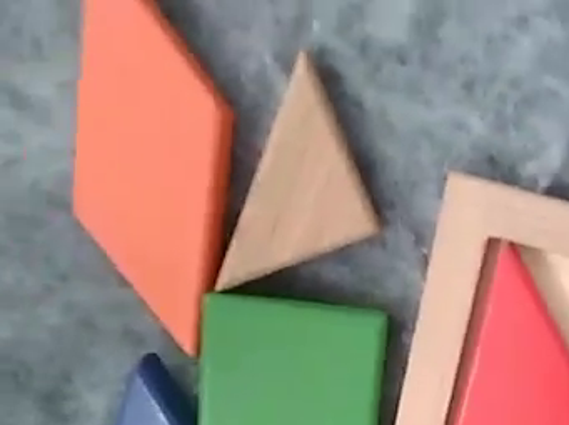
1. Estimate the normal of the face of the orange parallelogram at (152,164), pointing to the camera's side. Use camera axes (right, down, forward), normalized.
x=-0.46, y=0.06, z=-0.89
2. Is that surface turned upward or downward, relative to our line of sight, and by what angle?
Down by 2 deg.
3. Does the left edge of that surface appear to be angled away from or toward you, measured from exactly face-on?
Away.
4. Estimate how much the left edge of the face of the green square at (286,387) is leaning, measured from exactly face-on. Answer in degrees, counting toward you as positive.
-11
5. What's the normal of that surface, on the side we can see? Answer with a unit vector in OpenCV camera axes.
x=-0.19, y=0.02, z=-0.98
